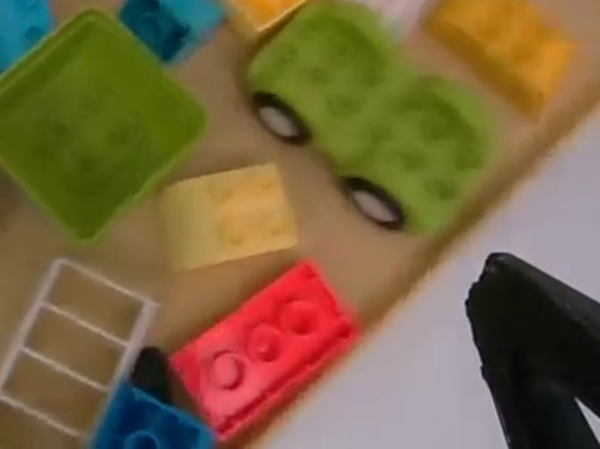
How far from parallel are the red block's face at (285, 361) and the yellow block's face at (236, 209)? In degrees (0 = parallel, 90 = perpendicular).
3 deg
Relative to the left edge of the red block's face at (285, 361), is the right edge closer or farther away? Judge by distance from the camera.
farther away
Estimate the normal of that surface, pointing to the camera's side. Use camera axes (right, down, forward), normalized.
x=0.28, y=-0.08, z=-0.96
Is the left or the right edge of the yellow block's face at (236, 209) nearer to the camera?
the left edge
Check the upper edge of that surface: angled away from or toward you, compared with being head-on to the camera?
away from me
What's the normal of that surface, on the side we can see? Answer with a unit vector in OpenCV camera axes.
x=0.30, y=-0.13, z=-0.95
